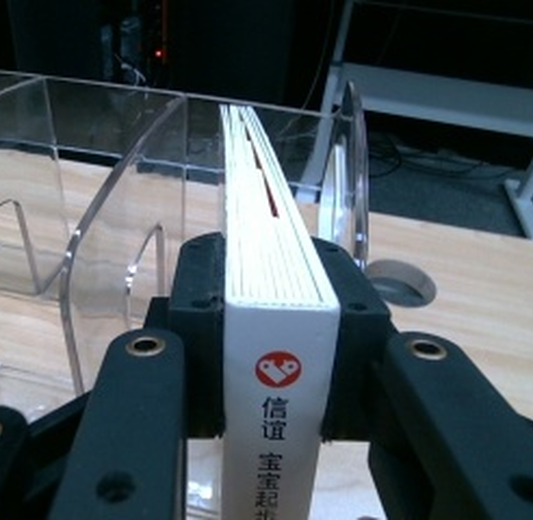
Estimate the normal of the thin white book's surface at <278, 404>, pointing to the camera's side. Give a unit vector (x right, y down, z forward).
[0.10, 0.38, -0.92]

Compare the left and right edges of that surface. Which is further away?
right

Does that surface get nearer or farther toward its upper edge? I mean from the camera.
nearer

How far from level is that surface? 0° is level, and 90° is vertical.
73 deg

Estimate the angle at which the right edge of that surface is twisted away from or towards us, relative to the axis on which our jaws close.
0 deg

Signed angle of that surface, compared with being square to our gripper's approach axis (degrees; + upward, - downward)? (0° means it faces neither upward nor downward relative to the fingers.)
-4

